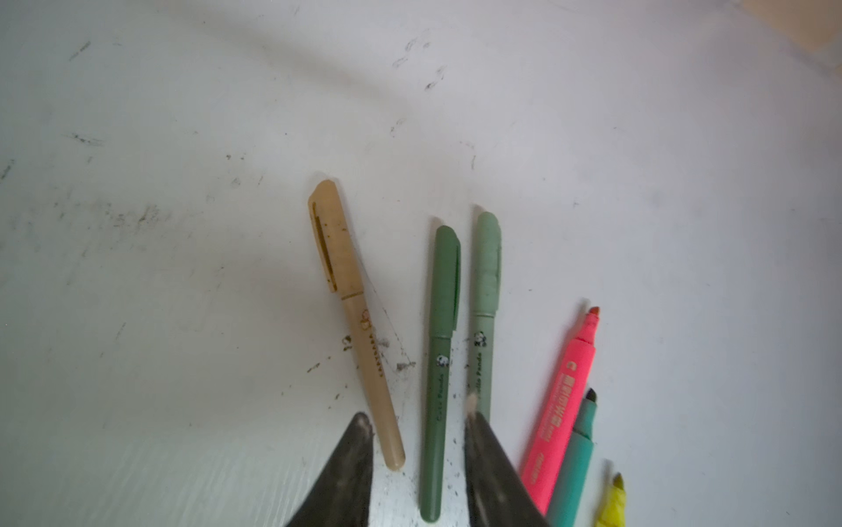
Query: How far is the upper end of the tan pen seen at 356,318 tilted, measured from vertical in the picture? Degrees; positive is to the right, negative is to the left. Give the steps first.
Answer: Ends: upper 318,181; lower 399,468
Result: -16
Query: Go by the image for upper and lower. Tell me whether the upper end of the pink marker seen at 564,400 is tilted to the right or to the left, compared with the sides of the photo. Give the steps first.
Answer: Ends: upper 595,306; lower 530,505
Result: right
